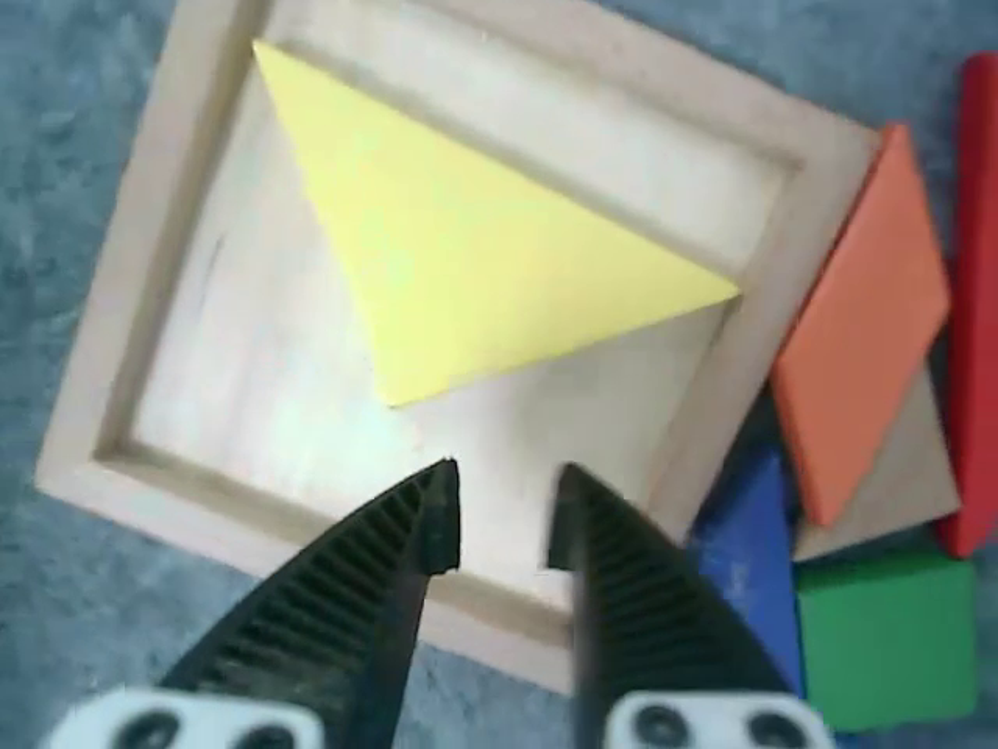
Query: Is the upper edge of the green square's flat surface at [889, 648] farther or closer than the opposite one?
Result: Closer
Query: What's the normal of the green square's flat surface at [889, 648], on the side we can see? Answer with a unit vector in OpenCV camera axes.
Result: x=-0.05, y=0.16, z=-0.99
